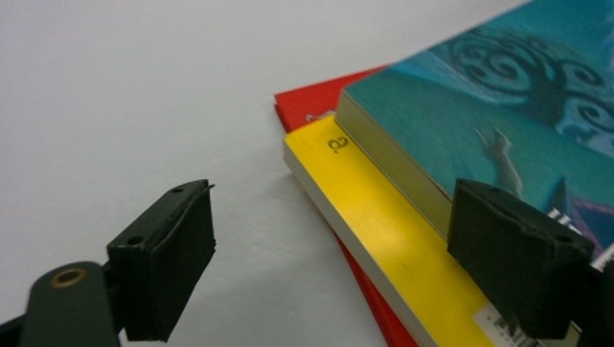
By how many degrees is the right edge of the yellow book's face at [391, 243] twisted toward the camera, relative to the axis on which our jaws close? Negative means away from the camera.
0
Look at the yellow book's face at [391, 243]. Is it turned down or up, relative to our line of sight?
Up
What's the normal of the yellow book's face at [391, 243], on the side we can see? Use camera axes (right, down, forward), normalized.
[0.00, -0.53, -0.85]
